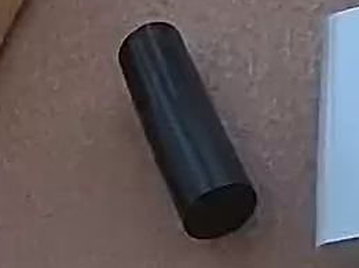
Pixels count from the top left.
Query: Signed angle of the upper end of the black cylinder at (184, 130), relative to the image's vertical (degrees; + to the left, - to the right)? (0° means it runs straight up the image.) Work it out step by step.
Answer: Ends: upper (143, 24); lower (230, 235)
Result: 22
